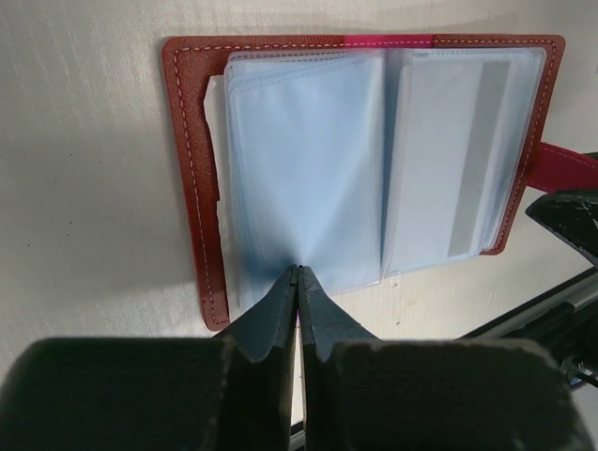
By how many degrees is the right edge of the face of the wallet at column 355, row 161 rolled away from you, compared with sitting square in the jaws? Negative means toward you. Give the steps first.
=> Normal (right, down, forward): x=0.38, y=0.38, z=-0.84
Line between the fingertips: x=1.00, y=0.00, z=-0.01
Result: 23
